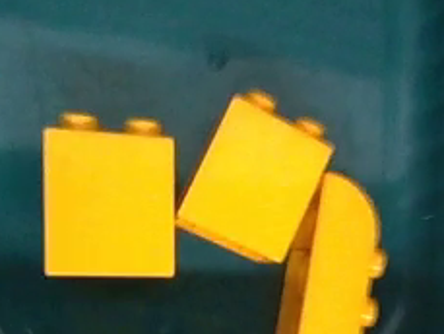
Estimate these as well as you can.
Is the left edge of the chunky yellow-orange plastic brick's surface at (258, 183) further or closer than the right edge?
Closer.
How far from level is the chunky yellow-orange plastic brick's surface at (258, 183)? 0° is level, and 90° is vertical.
1 degree.
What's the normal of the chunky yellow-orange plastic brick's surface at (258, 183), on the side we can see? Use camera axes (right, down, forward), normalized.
(0.13, -0.13, -0.98)
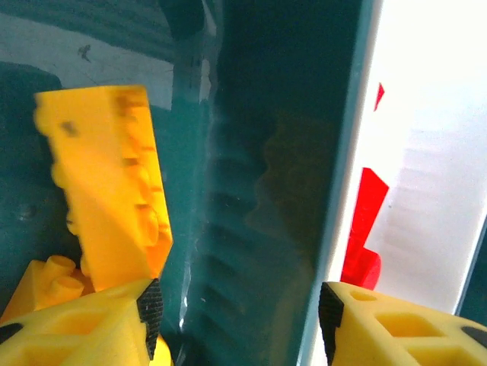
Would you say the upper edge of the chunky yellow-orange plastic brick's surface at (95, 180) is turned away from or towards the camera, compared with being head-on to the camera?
Towards the camera.
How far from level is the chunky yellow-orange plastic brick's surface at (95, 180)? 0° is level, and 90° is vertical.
12 degrees.
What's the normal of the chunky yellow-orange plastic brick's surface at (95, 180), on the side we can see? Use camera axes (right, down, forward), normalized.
(0.39, 0.19, -0.90)
